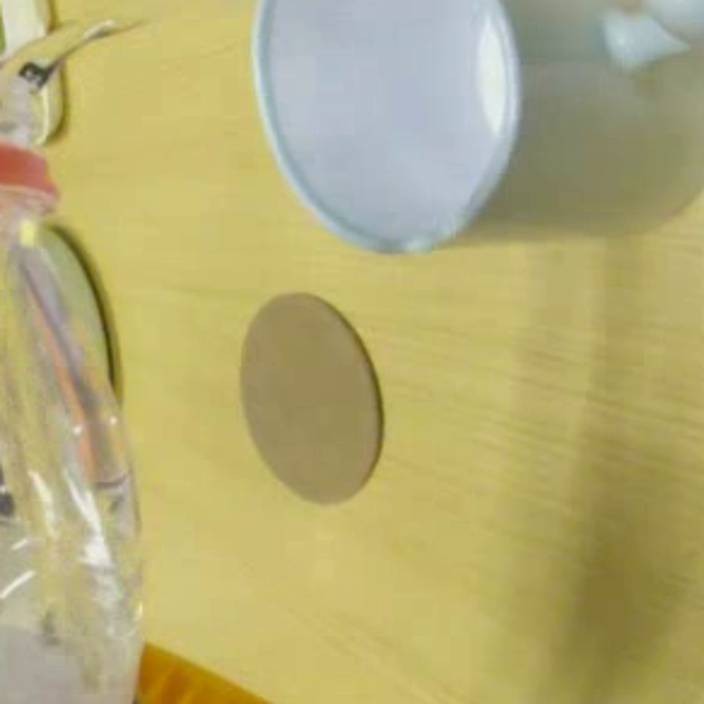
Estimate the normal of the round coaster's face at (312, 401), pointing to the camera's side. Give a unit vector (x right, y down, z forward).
x=-0.81, y=0.15, z=-0.57
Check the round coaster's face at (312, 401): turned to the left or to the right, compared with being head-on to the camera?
to the left
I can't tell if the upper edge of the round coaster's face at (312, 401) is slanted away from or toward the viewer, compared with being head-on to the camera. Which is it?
toward the viewer
